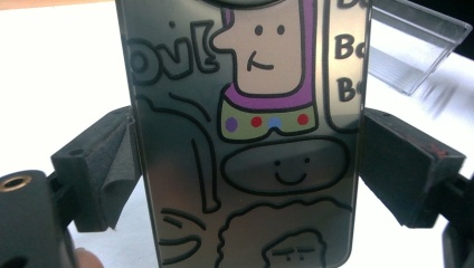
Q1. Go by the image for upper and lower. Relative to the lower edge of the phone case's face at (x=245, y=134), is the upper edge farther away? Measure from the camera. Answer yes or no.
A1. No.

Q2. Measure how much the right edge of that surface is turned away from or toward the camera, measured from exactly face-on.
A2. 7 deg away from the camera.

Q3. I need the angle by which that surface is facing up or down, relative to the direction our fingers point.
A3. 3 deg up.

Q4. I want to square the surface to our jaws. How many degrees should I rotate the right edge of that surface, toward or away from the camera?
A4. Turn it 5 deg toward the camera.

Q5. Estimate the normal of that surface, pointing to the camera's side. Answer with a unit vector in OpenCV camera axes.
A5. (0.09, 0.24, -0.97)

